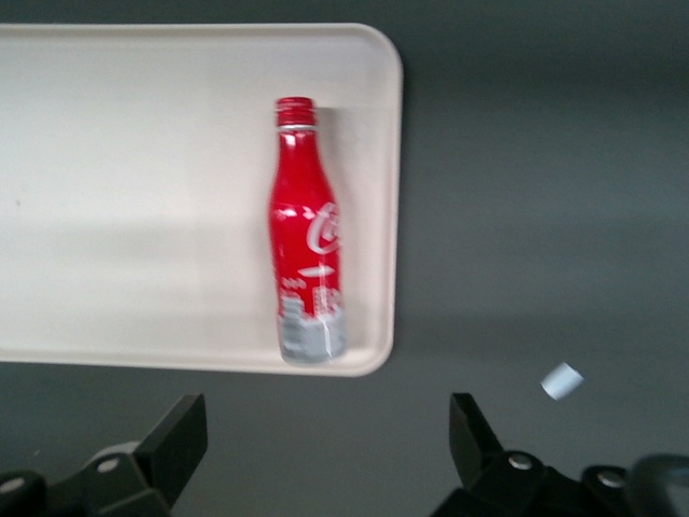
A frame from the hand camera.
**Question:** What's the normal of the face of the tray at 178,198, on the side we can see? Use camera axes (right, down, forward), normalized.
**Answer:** [-0.06, 0.21, -0.97]

